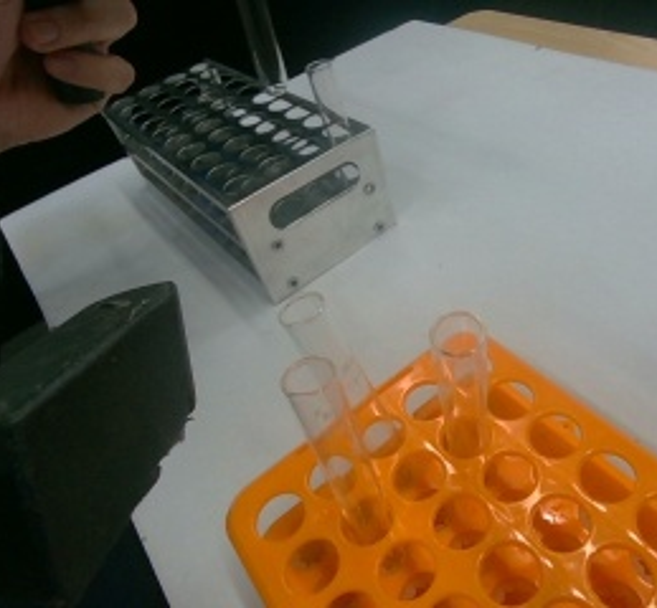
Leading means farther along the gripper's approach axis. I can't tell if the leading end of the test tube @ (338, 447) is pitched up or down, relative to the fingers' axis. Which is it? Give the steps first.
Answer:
Ends: lower (377, 540); upper (302, 358)
Axis, upper to lower (right, down, forward): (0.26, 0.78, 0.57)
Fingers: (0.16, -0.30, 0.94)
Result: Down
